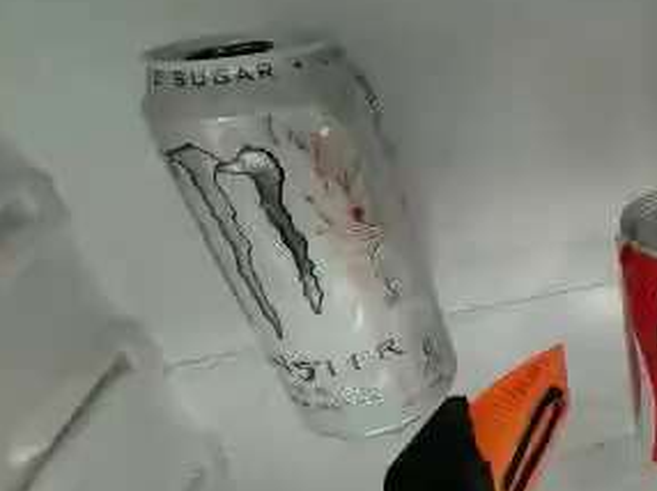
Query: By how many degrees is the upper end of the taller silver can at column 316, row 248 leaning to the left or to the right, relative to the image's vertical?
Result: to the left by 25 degrees
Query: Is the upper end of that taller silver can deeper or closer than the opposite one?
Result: closer
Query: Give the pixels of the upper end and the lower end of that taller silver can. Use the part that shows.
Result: column 221, row 34 and column 401, row 429
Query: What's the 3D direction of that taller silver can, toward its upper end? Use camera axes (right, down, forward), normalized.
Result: (-0.32, -0.87, -0.38)
